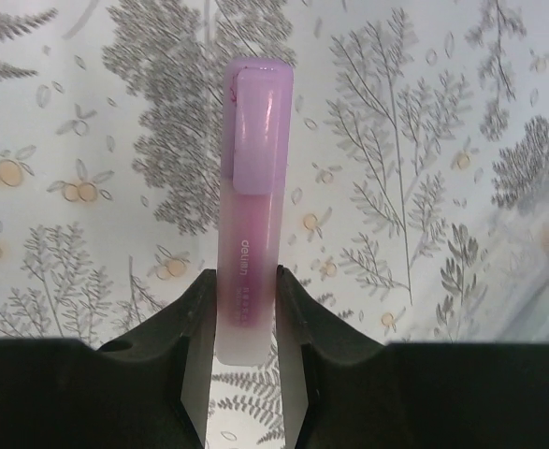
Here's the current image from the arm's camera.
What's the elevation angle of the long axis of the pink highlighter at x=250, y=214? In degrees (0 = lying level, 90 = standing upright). 6 degrees
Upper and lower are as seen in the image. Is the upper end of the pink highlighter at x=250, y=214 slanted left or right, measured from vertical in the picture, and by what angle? Right by 3 degrees
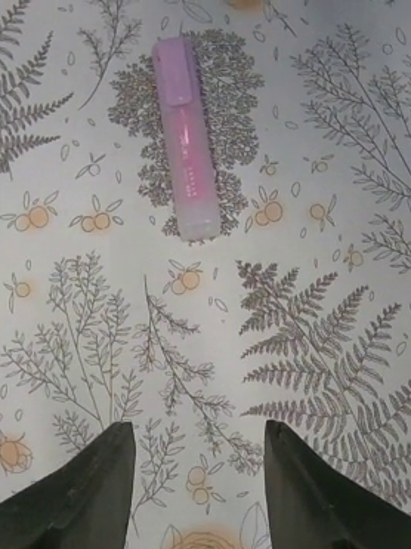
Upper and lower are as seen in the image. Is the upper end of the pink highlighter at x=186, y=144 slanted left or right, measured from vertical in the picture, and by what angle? Left by 9 degrees
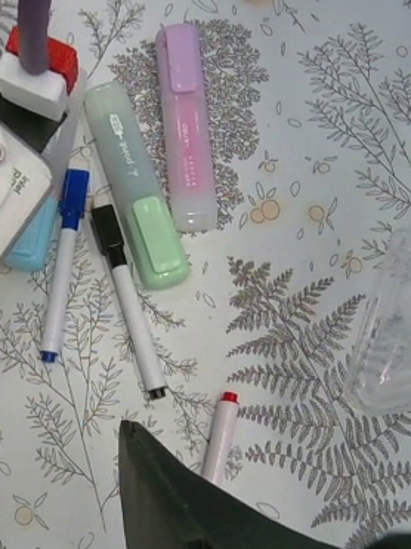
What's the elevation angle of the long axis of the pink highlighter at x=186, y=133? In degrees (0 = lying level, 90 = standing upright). 2 degrees
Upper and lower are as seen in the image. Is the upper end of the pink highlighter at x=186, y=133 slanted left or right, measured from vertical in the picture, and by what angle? Left by 4 degrees
